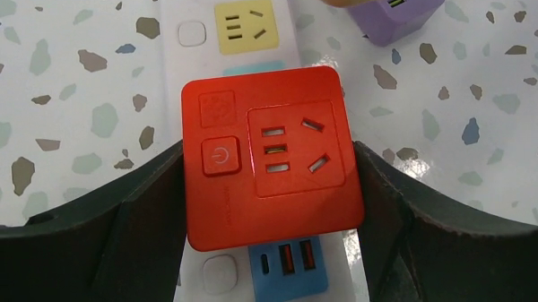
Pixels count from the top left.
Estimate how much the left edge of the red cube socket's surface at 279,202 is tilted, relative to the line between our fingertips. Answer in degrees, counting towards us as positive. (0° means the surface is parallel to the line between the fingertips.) 2
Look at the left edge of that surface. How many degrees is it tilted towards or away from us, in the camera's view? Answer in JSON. {"direction": "towards", "degrees": 1}
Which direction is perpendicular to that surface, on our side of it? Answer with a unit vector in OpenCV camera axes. [-0.01, -0.10, -1.00]
